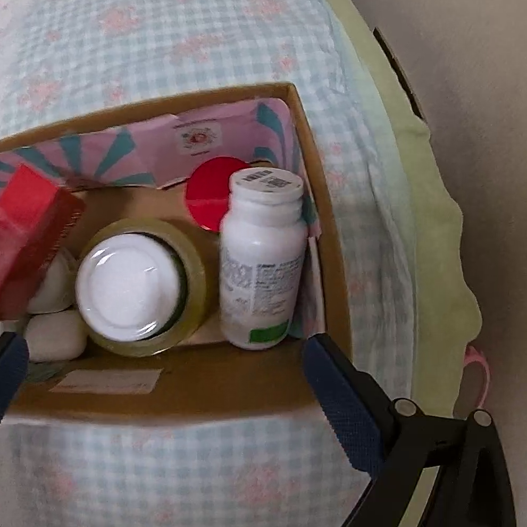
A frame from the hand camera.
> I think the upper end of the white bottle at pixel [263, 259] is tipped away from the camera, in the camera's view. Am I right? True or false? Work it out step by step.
Ends: upper [268, 167]; lower [252, 350]
Axis, lower to upper (right, down, forward): [0.08, -0.89, -0.44]
Result: false
